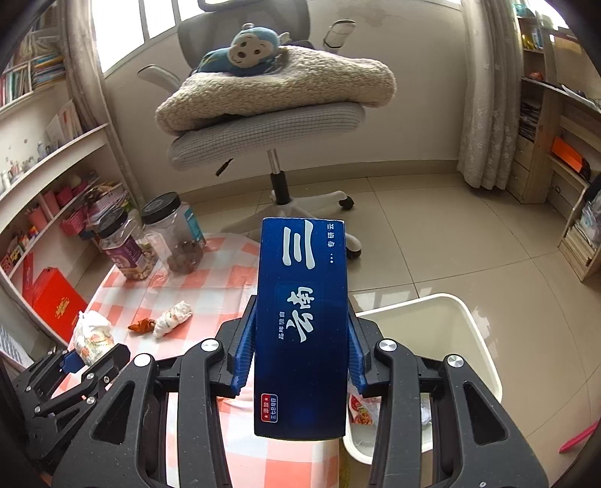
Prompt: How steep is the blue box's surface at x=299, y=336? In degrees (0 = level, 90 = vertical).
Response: 29°.

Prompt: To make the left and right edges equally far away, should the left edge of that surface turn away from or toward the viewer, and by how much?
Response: Turn it away from the viewer by 1°.

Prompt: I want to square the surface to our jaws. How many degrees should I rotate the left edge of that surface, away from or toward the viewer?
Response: Turn it away from the viewer by 1°.

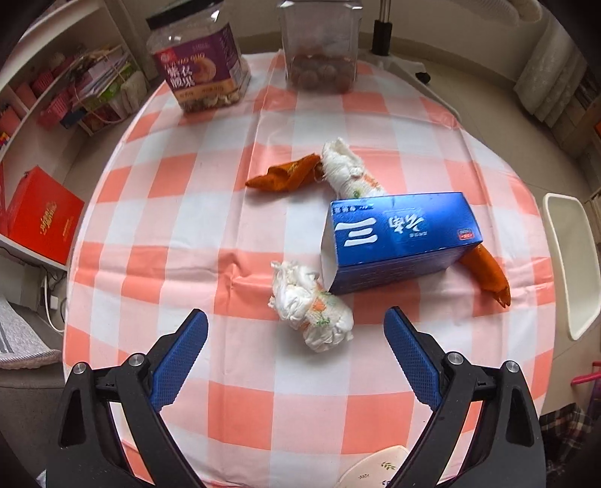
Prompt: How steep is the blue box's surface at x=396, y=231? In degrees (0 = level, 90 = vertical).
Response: 1°.

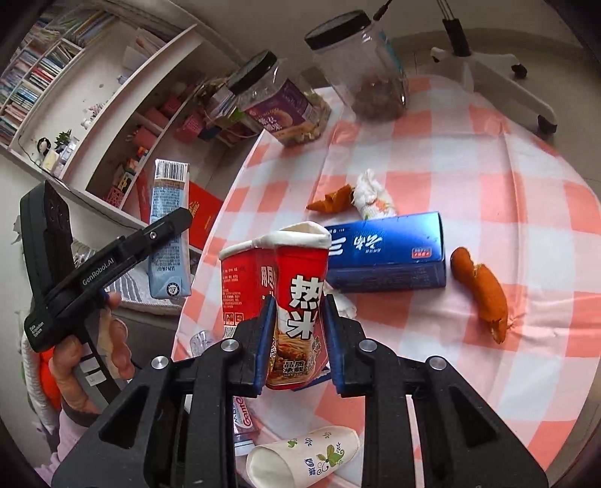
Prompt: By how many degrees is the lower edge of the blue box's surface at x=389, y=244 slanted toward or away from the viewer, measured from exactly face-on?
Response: Toward by 23°.

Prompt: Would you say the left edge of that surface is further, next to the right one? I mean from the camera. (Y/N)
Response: Y

